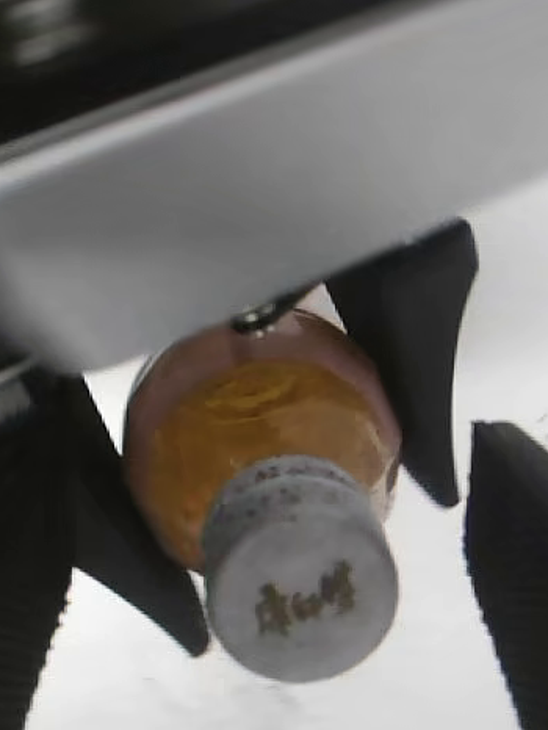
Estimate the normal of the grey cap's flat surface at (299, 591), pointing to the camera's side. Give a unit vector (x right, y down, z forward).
(0.13, 0.22, -0.97)
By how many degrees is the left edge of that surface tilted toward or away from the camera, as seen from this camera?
toward the camera by 10°
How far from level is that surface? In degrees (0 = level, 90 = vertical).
0°
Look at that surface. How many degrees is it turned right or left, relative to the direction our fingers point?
right by 7°
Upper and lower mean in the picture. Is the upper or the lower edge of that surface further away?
the lower edge
